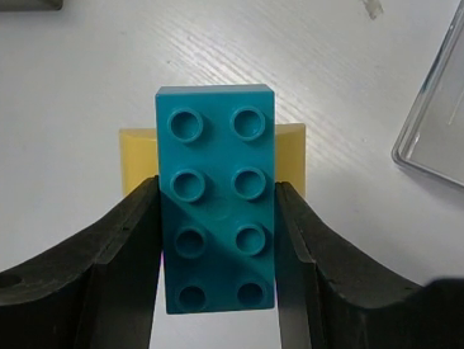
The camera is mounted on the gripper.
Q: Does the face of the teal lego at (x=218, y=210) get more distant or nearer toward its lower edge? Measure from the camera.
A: more distant
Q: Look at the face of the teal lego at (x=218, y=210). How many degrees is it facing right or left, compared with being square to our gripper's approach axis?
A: 3° right
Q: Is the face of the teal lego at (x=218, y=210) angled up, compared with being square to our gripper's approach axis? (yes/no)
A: yes
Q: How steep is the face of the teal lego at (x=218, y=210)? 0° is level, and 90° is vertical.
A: 22°
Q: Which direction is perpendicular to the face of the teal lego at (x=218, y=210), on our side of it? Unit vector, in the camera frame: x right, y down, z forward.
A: x=0.02, y=0.20, z=-0.98
